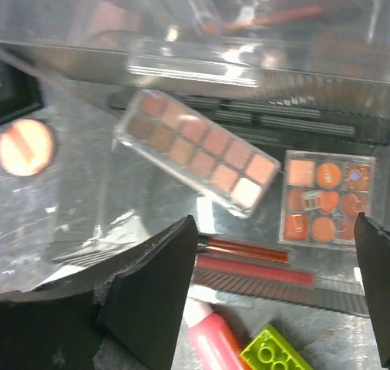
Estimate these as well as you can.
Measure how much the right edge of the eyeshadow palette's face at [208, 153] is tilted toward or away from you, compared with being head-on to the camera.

19° toward

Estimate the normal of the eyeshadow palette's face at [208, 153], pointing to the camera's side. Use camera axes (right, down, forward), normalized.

[-0.36, -0.05, -0.93]

